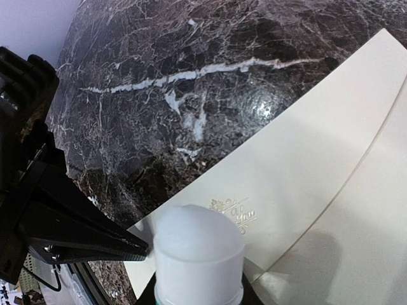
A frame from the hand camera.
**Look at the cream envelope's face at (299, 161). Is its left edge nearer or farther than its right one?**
farther

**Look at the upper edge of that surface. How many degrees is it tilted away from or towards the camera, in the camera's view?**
2 degrees away from the camera

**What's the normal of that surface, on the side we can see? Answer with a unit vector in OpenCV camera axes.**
[-0.62, -0.07, -0.78]

